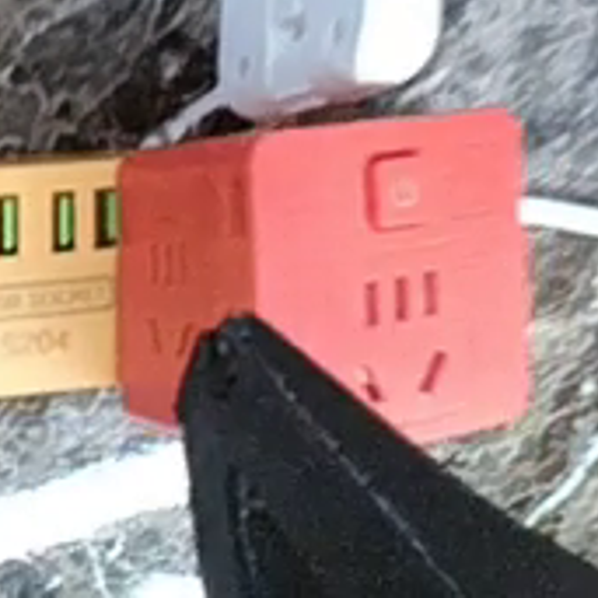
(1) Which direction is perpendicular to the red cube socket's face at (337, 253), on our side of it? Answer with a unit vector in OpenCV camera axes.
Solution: [0.50, 0.07, -0.86]
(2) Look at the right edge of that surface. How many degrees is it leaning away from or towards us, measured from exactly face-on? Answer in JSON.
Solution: {"direction": "away", "degrees": 32}
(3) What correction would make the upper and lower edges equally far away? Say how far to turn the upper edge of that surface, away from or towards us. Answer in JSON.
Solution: {"turn": "away", "degrees": 2}
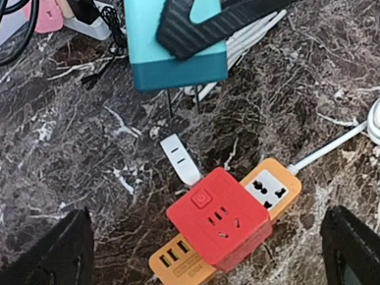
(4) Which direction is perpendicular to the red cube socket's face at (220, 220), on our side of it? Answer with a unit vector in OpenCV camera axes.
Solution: [-0.25, -0.44, -0.86]
